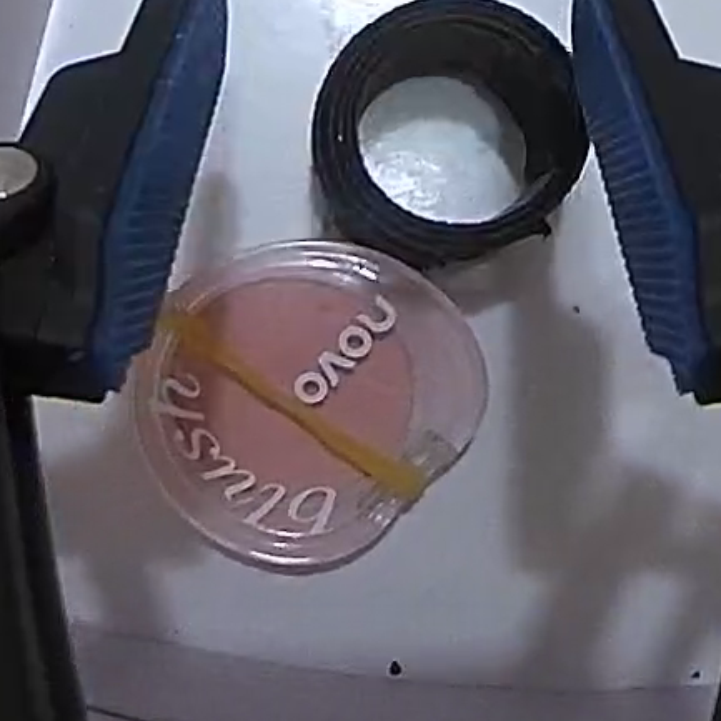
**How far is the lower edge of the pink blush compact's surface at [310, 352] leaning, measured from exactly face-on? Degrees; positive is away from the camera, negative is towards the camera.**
8

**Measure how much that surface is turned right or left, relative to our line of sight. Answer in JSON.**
{"direction": "none", "degrees": 0}

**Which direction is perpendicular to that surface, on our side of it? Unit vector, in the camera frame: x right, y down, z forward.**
x=0.05, y=0.14, z=-0.99

